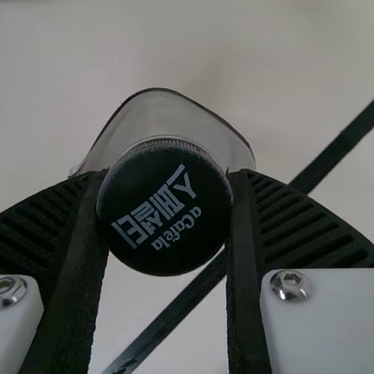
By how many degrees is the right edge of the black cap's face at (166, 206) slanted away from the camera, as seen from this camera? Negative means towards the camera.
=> -3
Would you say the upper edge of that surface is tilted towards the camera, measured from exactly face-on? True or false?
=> True.
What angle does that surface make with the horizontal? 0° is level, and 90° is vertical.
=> 15 degrees.
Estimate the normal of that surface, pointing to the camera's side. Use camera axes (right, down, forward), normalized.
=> [0.00, 0.29, -0.96]
